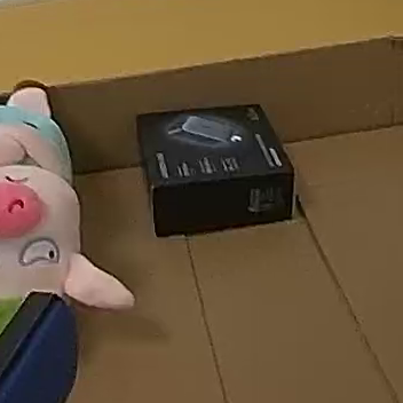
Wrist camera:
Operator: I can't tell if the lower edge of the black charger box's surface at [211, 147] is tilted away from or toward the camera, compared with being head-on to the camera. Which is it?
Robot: toward the camera
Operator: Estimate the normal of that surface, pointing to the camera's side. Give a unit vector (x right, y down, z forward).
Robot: (0.00, -0.80, -0.61)
